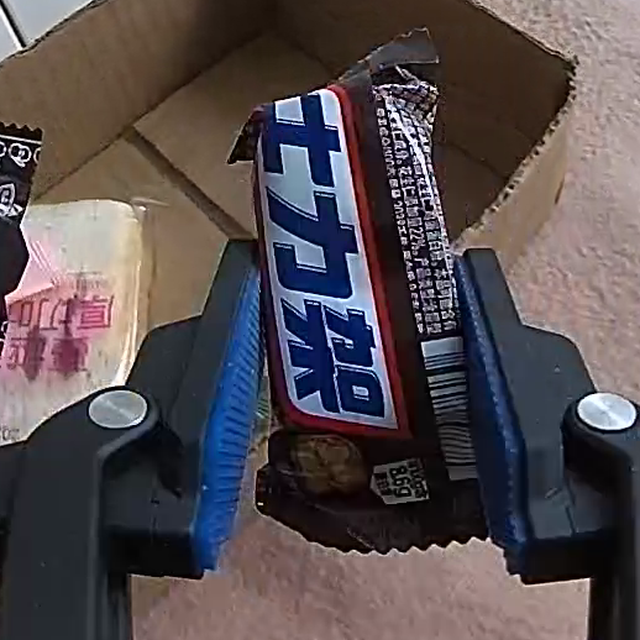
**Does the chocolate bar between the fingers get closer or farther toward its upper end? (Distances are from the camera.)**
farther

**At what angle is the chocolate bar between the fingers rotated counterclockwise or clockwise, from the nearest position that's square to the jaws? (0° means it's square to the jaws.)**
CCW by 4°

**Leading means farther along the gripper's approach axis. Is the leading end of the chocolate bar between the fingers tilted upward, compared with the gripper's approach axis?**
yes

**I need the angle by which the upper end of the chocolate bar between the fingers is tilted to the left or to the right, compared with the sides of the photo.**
left by 3°

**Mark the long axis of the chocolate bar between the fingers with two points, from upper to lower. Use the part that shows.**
346,34 and 374,551

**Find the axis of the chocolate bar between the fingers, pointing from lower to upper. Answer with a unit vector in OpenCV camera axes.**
x=-0.04, y=-0.99, z=0.10

